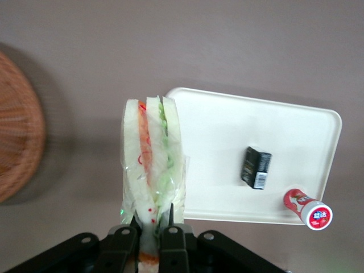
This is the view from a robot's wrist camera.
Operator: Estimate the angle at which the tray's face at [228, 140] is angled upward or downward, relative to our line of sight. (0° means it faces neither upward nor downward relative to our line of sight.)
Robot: 13 deg downward.
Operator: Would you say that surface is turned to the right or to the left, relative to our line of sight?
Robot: To the right.
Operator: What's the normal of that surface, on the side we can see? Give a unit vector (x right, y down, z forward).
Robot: (0.12, 0.19, -0.97)
